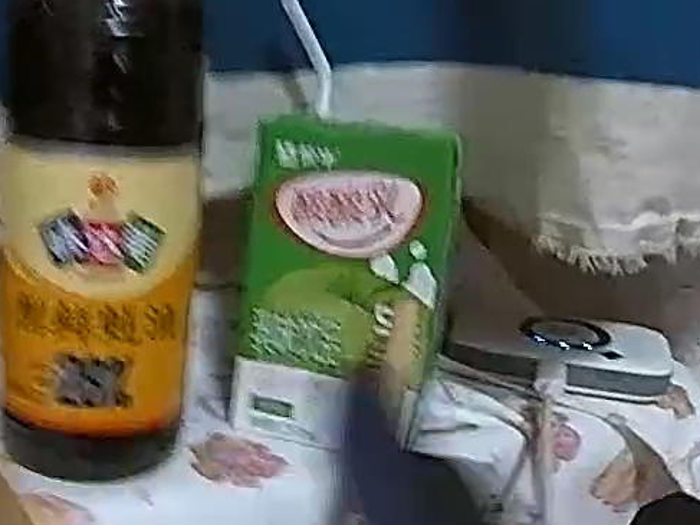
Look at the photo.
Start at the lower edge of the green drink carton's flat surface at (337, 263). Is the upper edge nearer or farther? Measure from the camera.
nearer
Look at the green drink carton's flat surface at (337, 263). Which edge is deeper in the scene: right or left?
left
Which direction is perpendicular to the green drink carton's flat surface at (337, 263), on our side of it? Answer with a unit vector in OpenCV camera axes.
[-0.20, 0.21, -0.96]
